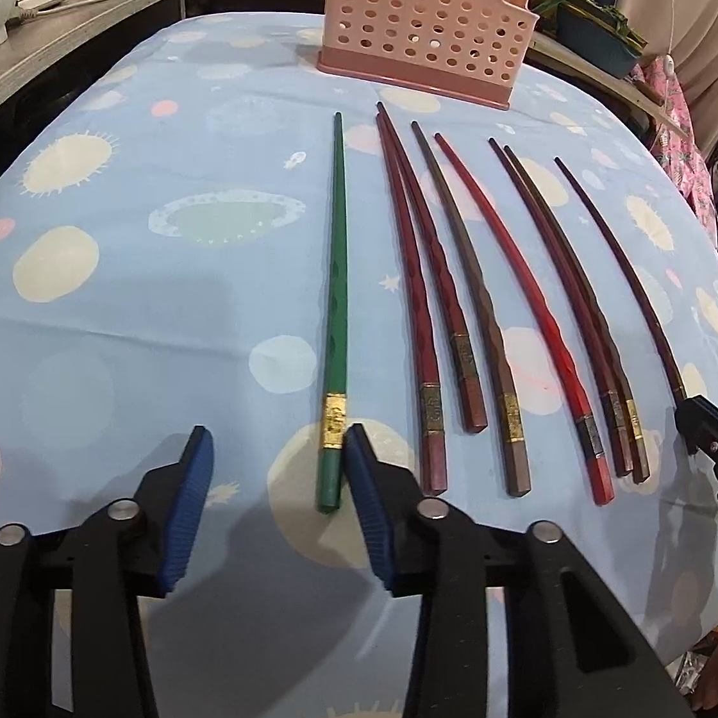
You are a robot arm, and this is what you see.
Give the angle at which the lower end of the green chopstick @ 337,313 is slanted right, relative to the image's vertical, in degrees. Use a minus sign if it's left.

-2

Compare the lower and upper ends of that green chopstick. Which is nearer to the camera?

lower

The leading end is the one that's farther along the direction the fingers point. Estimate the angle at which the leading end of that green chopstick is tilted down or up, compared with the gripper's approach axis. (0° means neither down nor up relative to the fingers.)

43° up

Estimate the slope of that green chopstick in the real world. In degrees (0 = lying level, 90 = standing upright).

0°

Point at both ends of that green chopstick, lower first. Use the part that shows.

325,513 and 337,113

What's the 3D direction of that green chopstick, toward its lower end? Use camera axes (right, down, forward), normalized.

x=-0.01, y=0.88, z=-0.47

